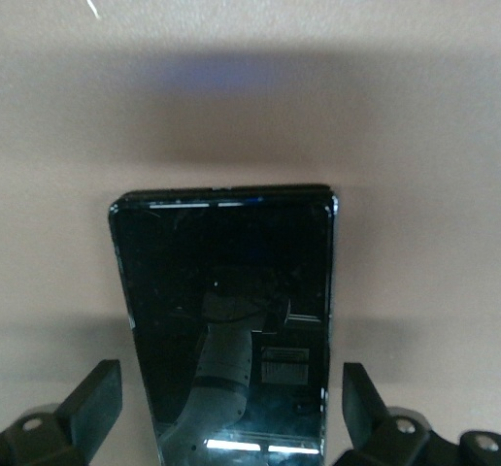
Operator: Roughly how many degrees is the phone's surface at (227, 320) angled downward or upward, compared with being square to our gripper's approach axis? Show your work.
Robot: Normal (right, down, forward): (-0.06, 0.36, -0.93)
Fingers: (0.02, -0.11, 0.99)
Result: down by 15 deg
